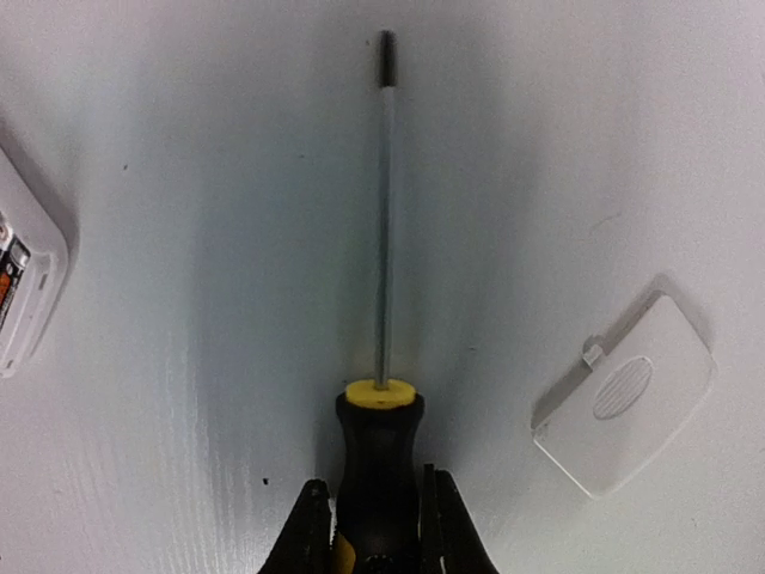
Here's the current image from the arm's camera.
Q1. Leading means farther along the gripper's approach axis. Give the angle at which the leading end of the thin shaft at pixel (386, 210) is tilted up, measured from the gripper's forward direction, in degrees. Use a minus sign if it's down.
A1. 74

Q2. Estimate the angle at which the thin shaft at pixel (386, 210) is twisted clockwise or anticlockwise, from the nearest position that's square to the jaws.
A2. Clockwise by 2 deg

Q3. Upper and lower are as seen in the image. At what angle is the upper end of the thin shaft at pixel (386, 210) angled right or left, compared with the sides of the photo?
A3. Right by 1 deg

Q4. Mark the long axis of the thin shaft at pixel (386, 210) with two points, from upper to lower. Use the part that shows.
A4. (388, 31) and (382, 389)

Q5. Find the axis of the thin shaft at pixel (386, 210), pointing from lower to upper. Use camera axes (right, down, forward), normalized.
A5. [0.02, -0.98, -0.17]

